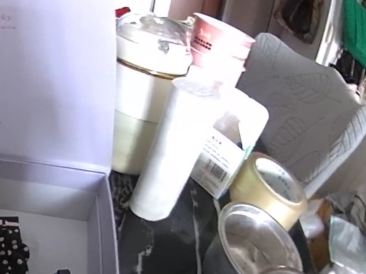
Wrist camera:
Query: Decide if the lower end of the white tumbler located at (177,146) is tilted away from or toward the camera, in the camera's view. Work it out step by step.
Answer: Ends: lower (146,220); upper (202,70)
Axis, upper to lower (right, down, forward): (-0.35, 0.84, 0.41)
Result: away
